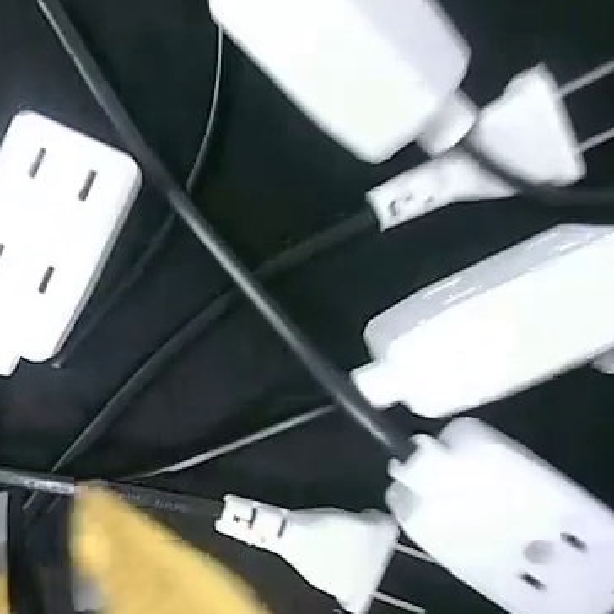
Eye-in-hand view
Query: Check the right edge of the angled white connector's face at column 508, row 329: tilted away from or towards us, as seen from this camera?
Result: Away from us
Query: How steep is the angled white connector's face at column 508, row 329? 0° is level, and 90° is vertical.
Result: 6°
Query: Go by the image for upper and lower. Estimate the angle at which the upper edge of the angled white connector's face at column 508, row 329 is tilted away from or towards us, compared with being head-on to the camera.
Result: 8° towards us
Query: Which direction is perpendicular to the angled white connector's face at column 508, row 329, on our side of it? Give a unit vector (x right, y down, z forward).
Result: (0.08, 0.10, -0.99)
